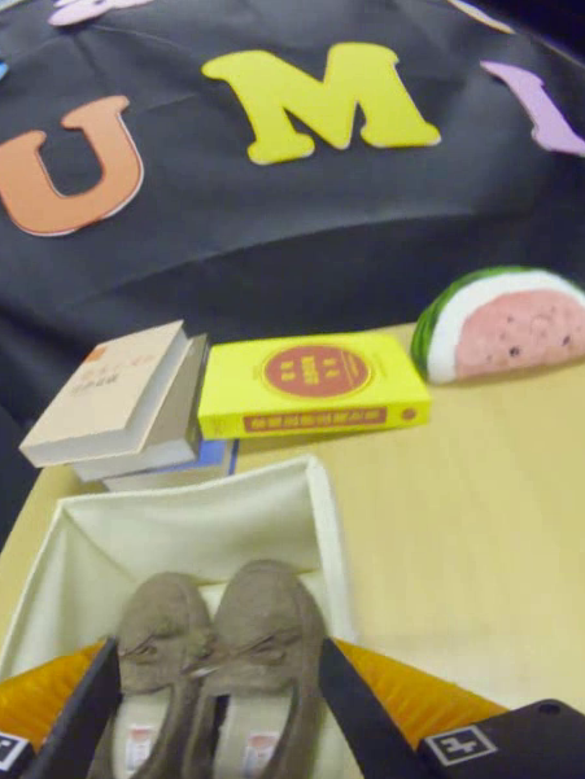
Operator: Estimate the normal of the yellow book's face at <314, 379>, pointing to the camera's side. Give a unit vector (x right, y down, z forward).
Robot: [-0.05, -0.80, -0.60]
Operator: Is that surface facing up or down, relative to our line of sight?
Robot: up
